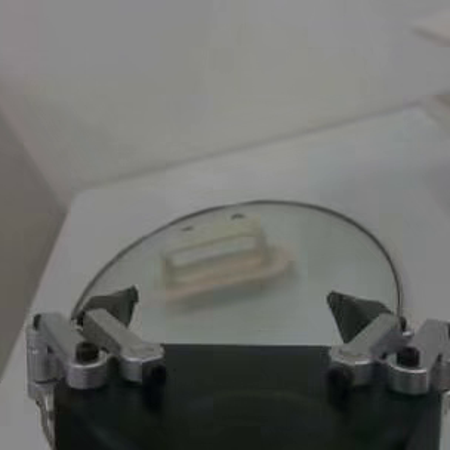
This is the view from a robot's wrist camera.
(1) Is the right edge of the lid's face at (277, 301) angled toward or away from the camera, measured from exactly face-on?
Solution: Toward.
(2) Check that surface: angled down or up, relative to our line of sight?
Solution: Up.
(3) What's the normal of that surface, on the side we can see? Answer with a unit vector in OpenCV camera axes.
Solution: x=-0.20, y=-0.79, z=-0.58
